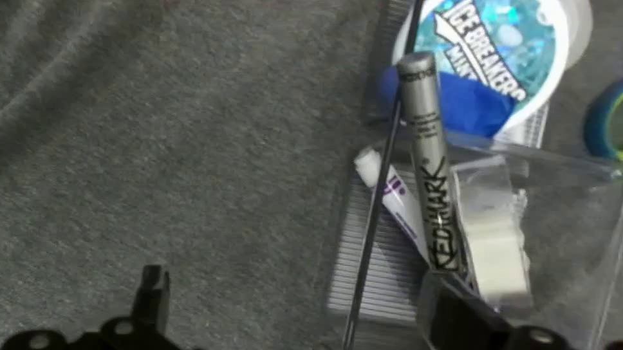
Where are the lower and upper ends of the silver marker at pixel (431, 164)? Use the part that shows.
(449, 273) and (413, 53)
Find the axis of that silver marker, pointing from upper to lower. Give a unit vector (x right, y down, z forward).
[0.27, 0.86, 0.43]
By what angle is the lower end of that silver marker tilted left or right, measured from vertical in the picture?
right by 9°
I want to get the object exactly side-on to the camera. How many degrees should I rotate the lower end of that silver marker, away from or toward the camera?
turn it toward the camera by 29°
